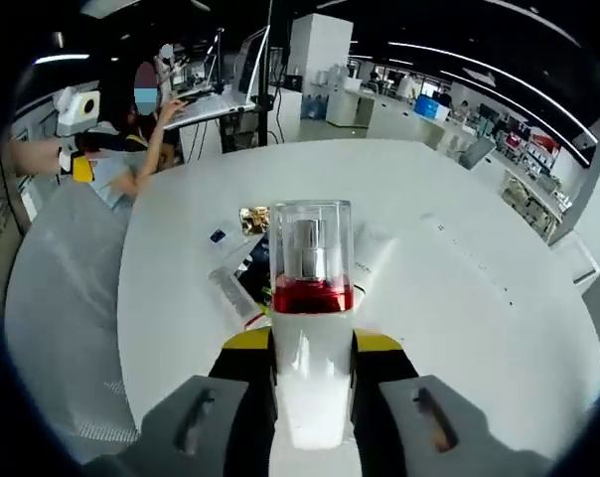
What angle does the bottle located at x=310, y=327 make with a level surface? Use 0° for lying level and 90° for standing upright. 41 deg
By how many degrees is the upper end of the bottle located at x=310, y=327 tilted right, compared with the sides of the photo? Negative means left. -5
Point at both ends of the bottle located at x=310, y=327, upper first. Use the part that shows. x=301, y=201 and x=321, y=449
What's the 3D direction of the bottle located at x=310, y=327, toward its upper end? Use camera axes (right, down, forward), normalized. x=-0.06, y=-1.00, z=0.06
